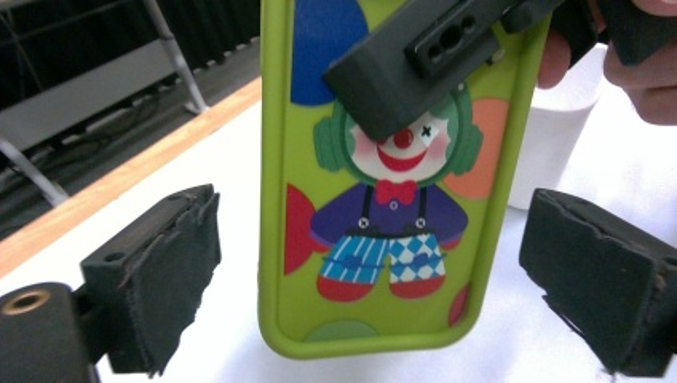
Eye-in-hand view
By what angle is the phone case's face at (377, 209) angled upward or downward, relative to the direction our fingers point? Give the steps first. Normal (right, down, forward): x=0.19, y=0.30, z=-0.94
Fingers: x=0.00, y=-0.30, z=0.95
Result: 0°
